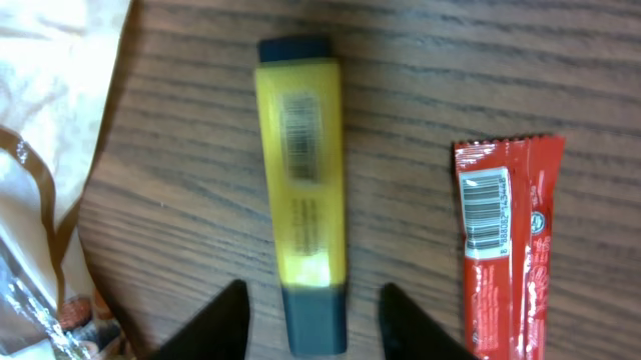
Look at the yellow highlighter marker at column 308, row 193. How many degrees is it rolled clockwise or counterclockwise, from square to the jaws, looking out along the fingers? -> 4 deg counterclockwise
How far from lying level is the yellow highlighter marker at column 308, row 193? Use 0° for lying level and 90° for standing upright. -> 0 deg
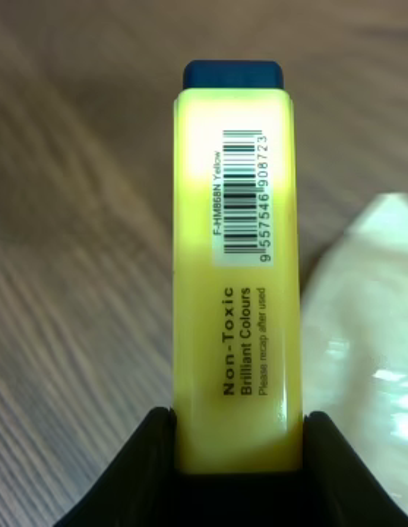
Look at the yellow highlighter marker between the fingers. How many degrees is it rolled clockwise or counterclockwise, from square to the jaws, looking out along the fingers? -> 2 deg counterclockwise
